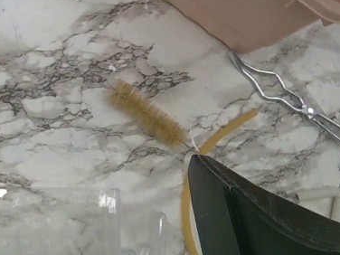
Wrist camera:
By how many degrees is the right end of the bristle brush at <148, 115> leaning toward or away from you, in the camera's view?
9 deg away
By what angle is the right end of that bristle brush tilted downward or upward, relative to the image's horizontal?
40 deg down
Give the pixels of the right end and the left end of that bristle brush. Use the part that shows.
<185, 146> and <112, 86>
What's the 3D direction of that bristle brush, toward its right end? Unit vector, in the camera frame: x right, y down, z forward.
(0.75, 0.63, 0.21)
